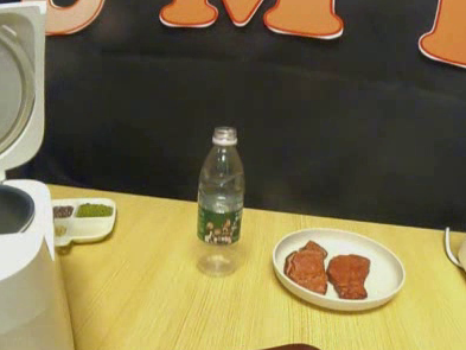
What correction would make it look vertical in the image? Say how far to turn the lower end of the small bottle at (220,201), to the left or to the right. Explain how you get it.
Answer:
Ends: lower (218,275); upper (223,127)
Result: turn it 2 degrees right
